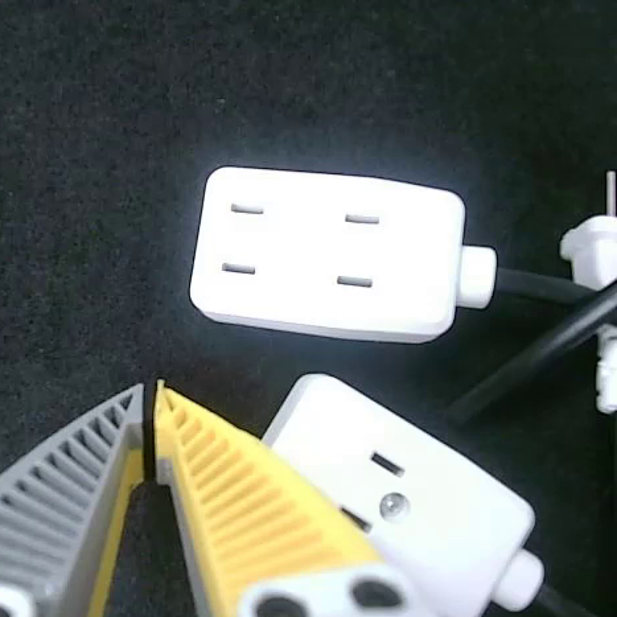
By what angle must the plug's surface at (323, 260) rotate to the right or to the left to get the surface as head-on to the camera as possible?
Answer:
Turn it 5 deg left.
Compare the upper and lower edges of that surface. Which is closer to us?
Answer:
Lower.
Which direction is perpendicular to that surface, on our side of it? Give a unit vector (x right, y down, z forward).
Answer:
x=0.07, y=-0.11, z=-0.99
